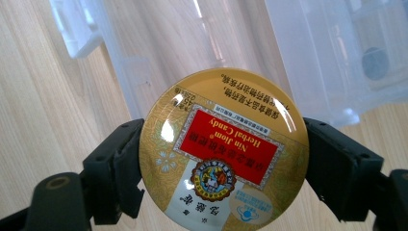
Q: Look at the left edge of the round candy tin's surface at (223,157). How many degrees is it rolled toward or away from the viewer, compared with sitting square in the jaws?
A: 0 degrees
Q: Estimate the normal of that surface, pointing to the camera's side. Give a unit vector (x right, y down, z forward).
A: x=0.00, y=0.07, z=-1.00
